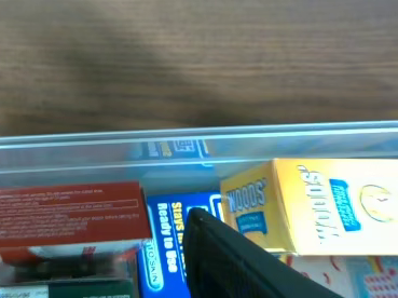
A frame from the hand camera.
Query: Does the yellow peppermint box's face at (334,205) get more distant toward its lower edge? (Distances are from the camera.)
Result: no
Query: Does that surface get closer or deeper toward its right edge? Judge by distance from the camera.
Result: deeper
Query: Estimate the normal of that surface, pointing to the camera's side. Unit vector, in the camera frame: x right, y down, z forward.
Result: x=0.36, y=-0.27, z=-0.89
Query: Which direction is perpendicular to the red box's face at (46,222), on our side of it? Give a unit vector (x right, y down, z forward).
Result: x=0.35, y=-0.33, z=-0.88
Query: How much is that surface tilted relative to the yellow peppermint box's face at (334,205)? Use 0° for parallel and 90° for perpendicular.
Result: 4 degrees
